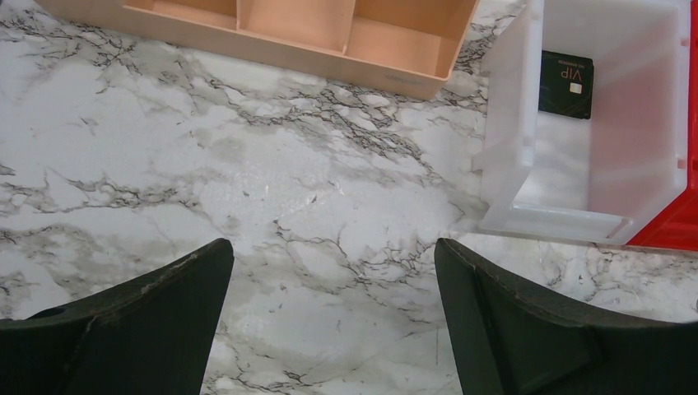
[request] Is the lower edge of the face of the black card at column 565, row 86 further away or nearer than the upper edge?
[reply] Nearer
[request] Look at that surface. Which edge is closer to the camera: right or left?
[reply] The left edge
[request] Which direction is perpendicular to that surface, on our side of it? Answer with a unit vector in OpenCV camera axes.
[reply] [0.08, -0.08, -0.99]
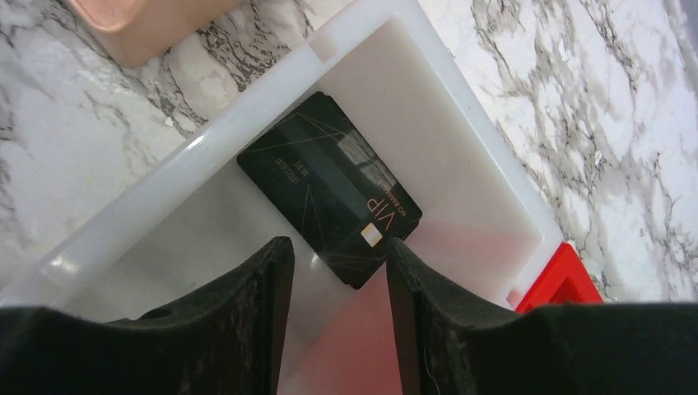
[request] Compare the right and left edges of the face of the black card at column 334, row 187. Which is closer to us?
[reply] The left edge
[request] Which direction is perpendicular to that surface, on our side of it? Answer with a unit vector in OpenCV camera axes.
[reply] [0.38, 0.07, -0.92]
